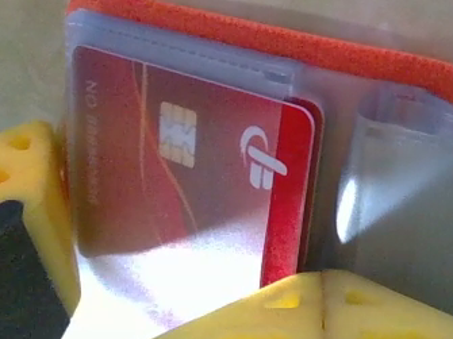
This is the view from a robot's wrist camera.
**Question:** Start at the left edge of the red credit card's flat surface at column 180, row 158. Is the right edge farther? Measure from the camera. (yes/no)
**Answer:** No.

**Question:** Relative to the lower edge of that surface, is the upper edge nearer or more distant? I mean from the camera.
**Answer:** Nearer.

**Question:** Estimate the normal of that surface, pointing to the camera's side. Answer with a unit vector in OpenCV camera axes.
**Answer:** [-0.55, 0.37, -0.75]

